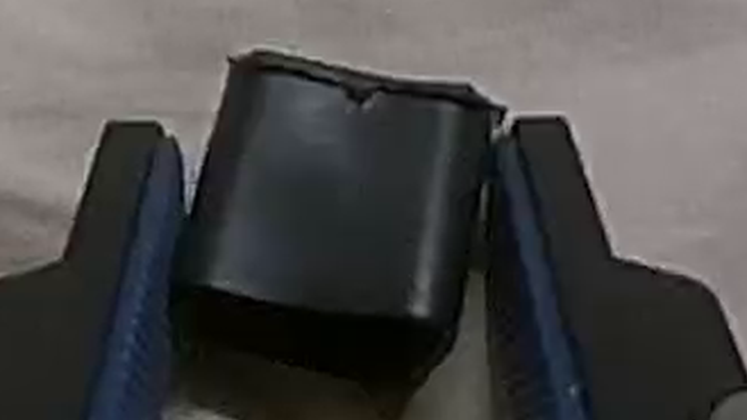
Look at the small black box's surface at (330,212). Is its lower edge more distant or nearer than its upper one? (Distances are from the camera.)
nearer

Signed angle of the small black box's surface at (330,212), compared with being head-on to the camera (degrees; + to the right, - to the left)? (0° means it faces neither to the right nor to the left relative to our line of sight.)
2

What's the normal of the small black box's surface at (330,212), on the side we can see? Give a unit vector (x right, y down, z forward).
[0.07, -0.31, -0.95]

